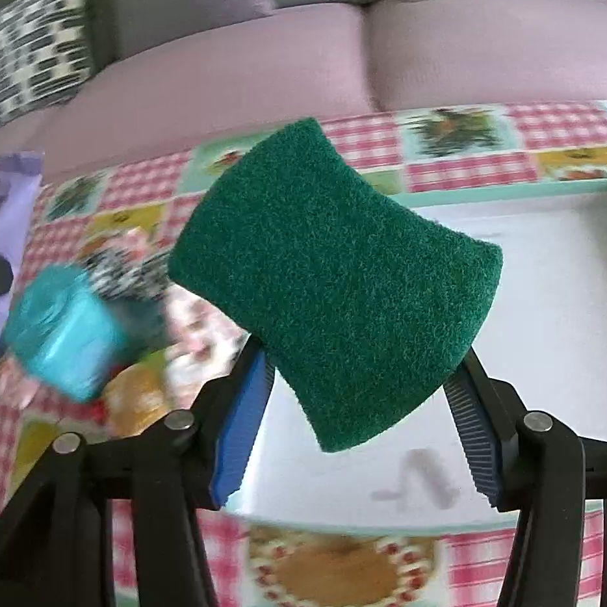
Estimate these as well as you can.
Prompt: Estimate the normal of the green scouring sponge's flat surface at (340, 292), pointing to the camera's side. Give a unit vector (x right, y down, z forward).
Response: [-0.32, -0.21, -0.93]

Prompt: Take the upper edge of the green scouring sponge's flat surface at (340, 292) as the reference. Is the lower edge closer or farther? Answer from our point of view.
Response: Closer

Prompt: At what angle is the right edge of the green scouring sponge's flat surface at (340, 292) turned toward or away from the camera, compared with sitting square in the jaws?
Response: Toward by 12°

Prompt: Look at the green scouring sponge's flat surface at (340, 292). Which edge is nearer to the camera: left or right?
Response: Right

